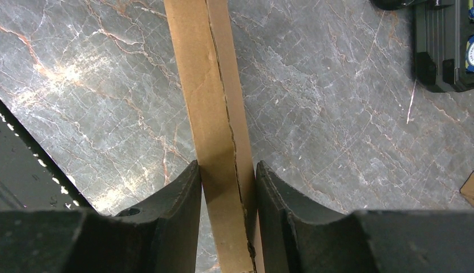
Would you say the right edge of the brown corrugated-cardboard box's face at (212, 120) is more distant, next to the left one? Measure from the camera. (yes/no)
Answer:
no
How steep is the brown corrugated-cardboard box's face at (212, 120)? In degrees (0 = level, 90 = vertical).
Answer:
35 degrees
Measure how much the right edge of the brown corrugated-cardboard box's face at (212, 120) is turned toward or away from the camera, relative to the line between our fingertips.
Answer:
22 degrees toward
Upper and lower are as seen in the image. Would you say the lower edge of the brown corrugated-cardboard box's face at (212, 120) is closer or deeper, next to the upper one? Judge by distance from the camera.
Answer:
deeper
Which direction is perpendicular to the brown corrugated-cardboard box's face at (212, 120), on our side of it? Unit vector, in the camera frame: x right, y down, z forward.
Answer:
x=-0.35, y=0.24, z=-0.90
